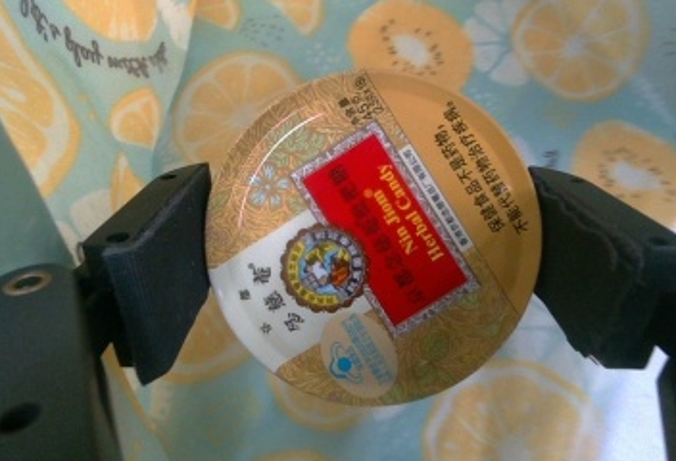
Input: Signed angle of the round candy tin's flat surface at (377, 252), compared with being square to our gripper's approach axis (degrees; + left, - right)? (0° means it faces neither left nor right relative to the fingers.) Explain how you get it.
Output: Normal (right, down, forward): (-0.01, 0.02, -1.00)
Fingers: (0.00, -0.30, 0.95)
Result: 1
